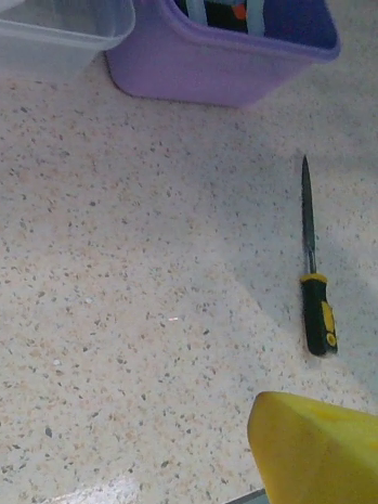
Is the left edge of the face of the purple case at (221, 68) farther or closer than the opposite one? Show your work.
Normal (right, down, forward): (0.17, 0.98, -0.11)
Result: closer
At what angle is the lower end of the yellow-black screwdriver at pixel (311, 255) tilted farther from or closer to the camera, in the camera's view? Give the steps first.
Ends: lower (321, 355); upper (302, 157)
Axis, upper to lower (right, down, forward): (-0.05, 0.86, -0.52)
Result: 32 degrees closer to the camera
